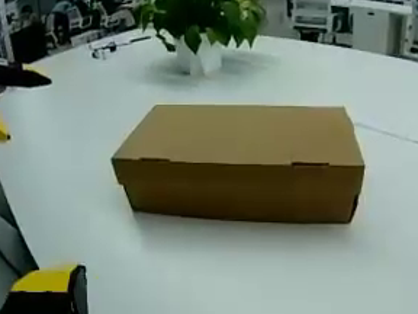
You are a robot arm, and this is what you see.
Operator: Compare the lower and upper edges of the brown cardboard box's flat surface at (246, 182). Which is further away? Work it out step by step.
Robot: Normal (right, down, forward): [-0.23, 0.57, -0.79]
Result: Lower.
